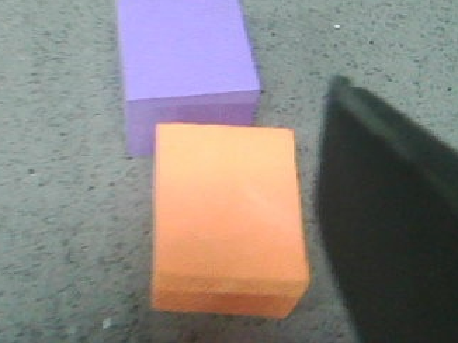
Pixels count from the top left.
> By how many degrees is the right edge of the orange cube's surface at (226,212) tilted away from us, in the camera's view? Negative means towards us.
6
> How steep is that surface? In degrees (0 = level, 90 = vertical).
1 degree
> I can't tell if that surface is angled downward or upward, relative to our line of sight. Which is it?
up
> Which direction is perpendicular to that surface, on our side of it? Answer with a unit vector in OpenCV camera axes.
[0.10, -0.38, -0.92]
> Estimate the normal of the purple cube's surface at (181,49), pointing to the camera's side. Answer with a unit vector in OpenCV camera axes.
[0.11, -0.37, -0.92]
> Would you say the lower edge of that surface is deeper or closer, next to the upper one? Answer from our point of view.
closer
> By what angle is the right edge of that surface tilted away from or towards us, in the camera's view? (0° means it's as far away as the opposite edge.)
3 degrees away
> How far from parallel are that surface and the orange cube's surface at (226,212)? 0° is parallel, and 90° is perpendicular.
1 degree
